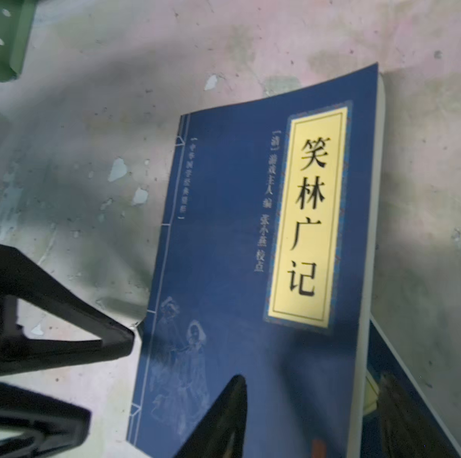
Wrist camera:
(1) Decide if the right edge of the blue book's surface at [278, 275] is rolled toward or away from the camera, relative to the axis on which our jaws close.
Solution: Toward the camera.
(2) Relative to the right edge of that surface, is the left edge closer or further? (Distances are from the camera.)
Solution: Further.
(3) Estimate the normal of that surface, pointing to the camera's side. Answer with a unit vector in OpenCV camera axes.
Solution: [-0.68, -0.21, -0.70]
